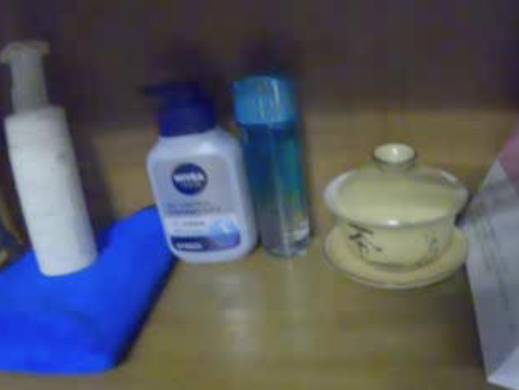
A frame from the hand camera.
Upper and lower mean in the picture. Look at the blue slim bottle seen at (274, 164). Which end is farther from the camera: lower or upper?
lower
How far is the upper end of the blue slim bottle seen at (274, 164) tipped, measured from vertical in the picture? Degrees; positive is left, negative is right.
9
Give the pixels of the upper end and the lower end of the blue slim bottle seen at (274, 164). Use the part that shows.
(260, 72) and (289, 256)
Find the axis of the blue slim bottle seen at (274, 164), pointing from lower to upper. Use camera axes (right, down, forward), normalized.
[-0.14, -0.86, -0.49]
